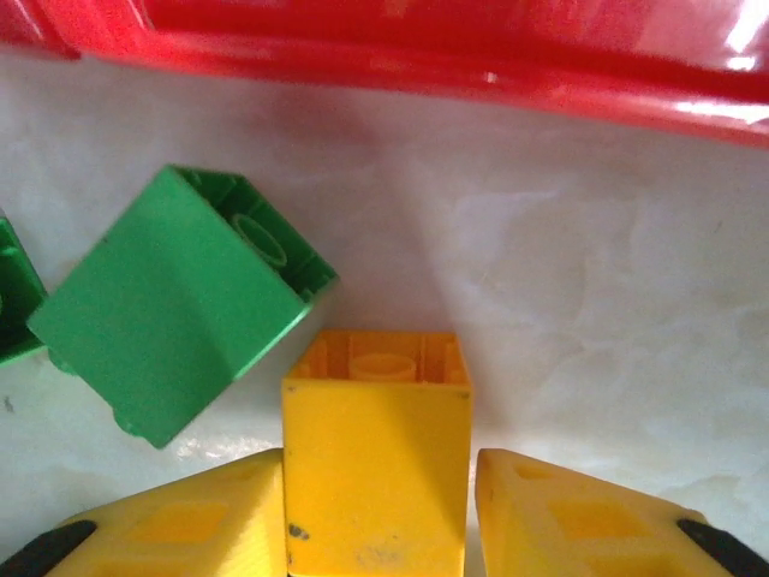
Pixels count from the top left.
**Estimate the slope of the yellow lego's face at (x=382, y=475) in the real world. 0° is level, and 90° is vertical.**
4°

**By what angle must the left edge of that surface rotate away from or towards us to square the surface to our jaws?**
turn it 3° towards us

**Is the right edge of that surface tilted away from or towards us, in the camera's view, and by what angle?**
4° towards us

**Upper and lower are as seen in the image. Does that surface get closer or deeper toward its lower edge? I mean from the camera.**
deeper

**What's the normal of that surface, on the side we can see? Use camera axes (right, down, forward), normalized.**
(-0.06, 0.12, -0.99)

